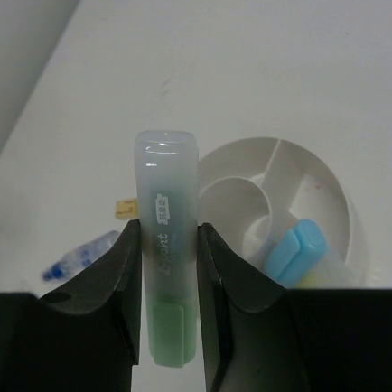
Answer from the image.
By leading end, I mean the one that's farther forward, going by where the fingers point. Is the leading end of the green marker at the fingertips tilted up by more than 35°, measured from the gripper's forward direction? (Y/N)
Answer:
Y
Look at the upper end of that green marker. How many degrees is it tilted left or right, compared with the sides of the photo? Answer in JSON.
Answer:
{"direction": "left", "degrees": 1}
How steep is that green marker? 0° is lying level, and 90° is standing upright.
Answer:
35°
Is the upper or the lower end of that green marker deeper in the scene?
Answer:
the lower end
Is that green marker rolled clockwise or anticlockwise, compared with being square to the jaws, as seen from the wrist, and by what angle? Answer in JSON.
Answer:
{"direction": "anticlockwise", "degrees": 1}
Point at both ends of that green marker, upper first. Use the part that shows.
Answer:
168,130 and 172,367
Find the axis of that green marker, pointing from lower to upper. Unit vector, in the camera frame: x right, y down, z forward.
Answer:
[0.01, -0.94, -0.35]
